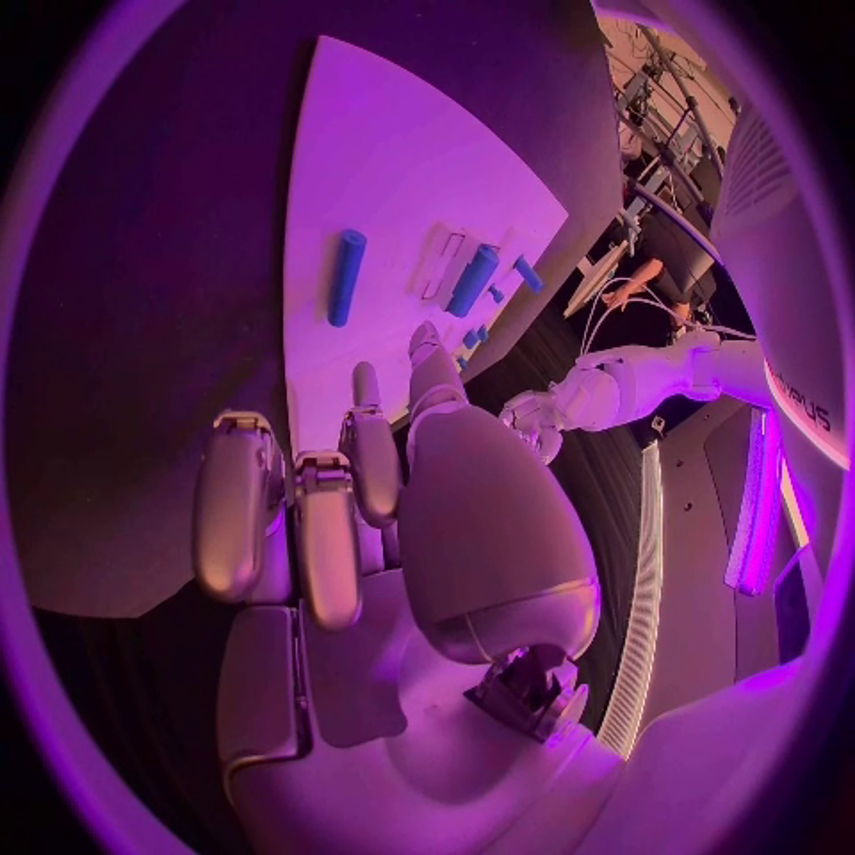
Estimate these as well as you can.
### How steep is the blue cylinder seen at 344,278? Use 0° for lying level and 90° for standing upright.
1 degree

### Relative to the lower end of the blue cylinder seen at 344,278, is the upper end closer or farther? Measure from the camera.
closer

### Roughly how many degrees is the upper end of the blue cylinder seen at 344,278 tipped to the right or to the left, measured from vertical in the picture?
12 degrees right

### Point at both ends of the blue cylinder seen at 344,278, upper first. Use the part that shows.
355,230 and 335,326

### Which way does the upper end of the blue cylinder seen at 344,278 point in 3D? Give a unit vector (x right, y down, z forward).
x=0.43, y=-0.49, z=-0.76

